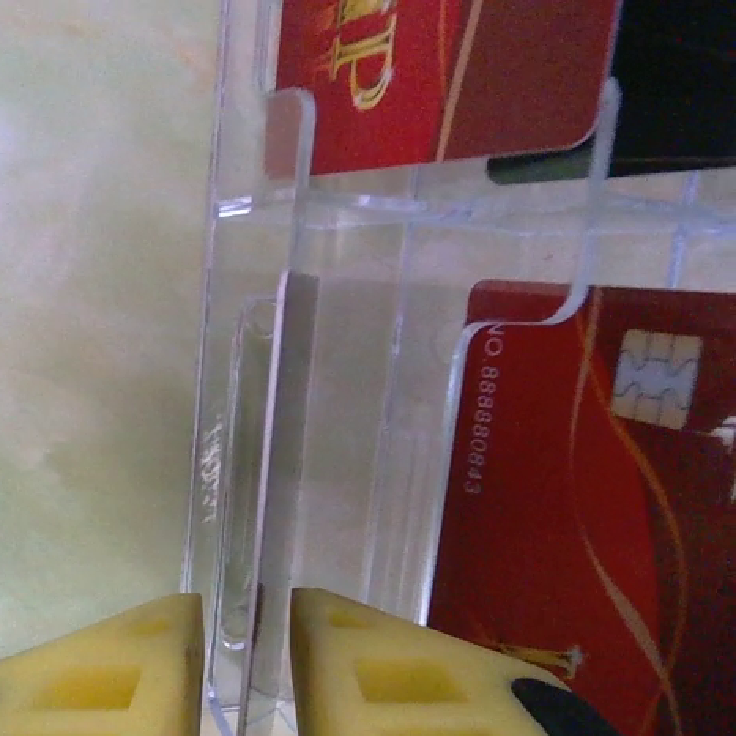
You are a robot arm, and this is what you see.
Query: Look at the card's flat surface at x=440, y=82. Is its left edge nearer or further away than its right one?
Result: further away
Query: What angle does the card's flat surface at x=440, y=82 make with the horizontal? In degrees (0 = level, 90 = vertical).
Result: 65°
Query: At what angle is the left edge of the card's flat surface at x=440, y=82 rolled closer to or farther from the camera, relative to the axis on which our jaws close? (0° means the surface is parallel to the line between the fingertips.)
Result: farther from the camera by 51°
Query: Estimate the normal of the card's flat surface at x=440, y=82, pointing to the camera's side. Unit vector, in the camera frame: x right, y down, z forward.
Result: (-0.64, 0.03, -0.77)
